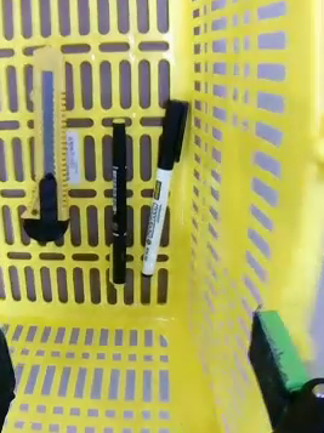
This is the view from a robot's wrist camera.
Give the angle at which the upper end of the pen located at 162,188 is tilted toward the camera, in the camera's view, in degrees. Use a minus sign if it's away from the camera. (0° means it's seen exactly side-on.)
19
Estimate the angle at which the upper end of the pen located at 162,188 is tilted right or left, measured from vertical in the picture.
11° right
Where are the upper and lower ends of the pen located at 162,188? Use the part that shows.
177,101 and 145,275
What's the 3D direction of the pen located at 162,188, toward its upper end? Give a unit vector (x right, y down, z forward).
(0.18, -0.91, -0.38)
